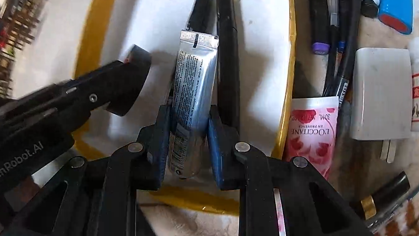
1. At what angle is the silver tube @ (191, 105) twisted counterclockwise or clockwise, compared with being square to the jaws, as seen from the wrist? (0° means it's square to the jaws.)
clockwise by 6 degrees
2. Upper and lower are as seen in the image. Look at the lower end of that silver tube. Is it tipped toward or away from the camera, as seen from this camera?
away
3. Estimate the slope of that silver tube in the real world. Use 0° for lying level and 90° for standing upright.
15 degrees
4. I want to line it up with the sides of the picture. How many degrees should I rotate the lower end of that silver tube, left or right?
turn it right by 6 degrees
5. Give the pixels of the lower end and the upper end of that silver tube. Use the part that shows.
(182, 177) and (199, 31)
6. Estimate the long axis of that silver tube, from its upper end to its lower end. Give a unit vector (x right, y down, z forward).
x=-0.12, y=0.94, z=0.31
